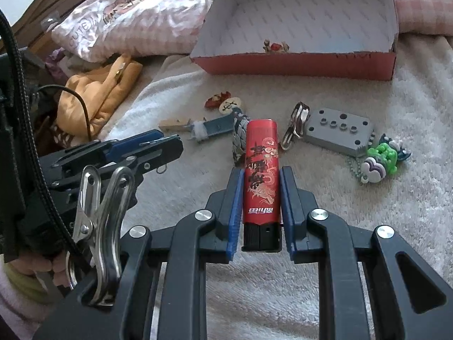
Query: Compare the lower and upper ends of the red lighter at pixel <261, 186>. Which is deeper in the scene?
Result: The upper end
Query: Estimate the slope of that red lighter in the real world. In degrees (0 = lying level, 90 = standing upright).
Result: 2 degrees
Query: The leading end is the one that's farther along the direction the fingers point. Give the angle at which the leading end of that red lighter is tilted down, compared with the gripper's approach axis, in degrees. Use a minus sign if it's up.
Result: -33
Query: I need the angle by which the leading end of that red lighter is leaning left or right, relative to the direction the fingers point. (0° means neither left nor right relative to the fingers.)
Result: 0 degrees
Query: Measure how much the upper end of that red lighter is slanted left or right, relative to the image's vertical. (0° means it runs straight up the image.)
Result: 0 degrees
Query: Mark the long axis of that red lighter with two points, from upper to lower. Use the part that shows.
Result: <261, 119> and <261, 252>
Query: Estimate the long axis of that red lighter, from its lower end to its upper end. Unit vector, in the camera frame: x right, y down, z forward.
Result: (0.09, -0.88, 0.47)
